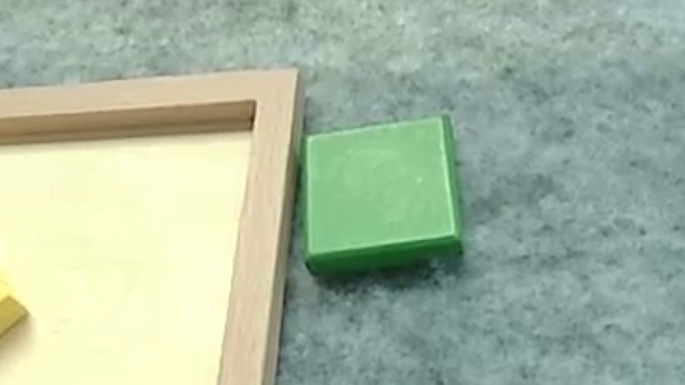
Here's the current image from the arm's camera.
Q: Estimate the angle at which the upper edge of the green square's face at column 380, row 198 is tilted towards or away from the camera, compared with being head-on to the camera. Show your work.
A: Normal (right, down, forward): x=-0.22, y=-0.54, z=-0.81
Result: 33 degrees away
